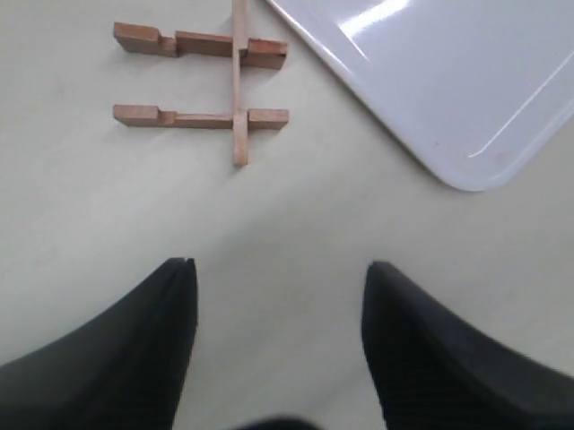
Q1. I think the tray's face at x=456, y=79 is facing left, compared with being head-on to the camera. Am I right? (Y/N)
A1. N

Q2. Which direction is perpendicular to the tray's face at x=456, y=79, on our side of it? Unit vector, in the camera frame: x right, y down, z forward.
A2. (0.12, 0.07, -0.99)

